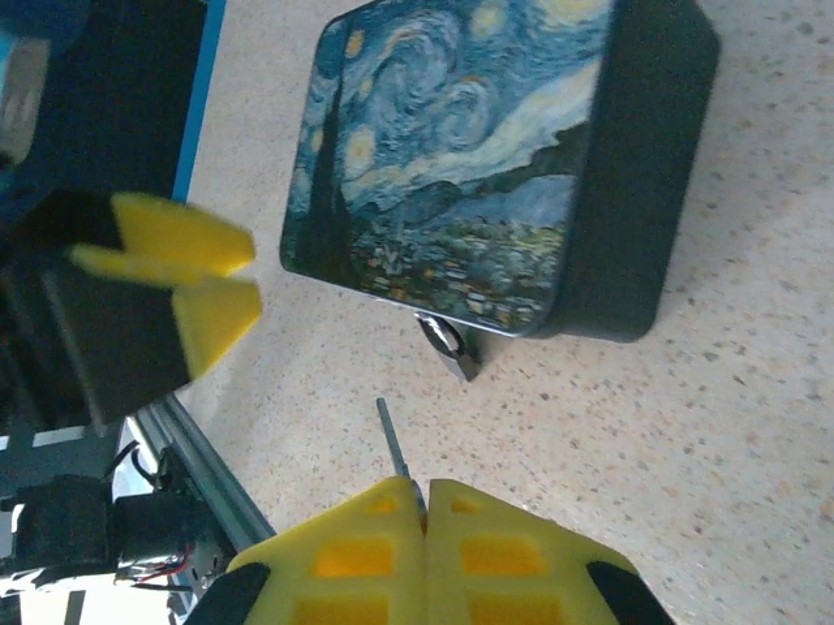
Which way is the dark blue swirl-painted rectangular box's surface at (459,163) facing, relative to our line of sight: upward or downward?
Upward.
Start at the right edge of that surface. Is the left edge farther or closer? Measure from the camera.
Farther.
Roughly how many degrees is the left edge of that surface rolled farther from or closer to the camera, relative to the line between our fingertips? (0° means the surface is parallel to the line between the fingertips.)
46° farther from the camera.
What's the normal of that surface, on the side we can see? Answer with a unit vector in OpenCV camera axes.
x=-0.73, y=-0.09, z=-0.67
